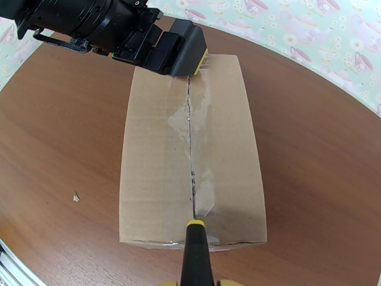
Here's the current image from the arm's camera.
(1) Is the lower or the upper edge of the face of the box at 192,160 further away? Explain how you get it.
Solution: Normal (right, down, forward): [0.02, -0.48, -0.88]
Result: upper
